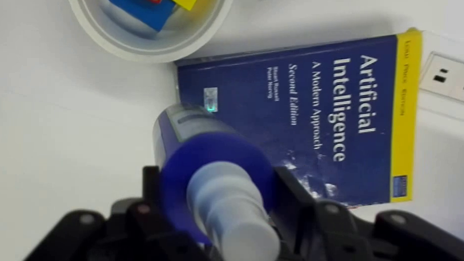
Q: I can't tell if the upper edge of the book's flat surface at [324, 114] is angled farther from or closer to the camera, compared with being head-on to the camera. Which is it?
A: Closer to the camera.
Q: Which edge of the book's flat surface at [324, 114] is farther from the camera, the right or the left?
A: The right edge.
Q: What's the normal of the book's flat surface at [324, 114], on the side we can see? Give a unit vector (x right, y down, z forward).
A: (0.19, 0.27, -0.94)
